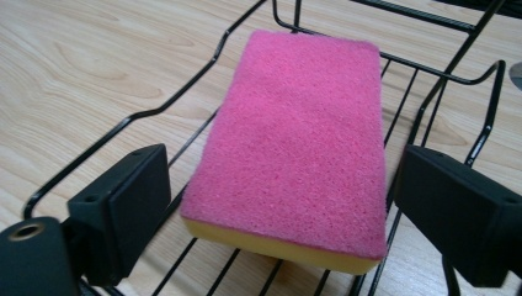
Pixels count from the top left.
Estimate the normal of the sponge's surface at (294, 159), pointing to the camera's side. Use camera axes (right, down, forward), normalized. x=-0.02, y=-0.54, z=-0.84
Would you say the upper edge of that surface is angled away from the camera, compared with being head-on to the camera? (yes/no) Yes.
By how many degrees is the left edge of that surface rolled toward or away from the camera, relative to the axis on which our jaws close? Away by 2 degrees.
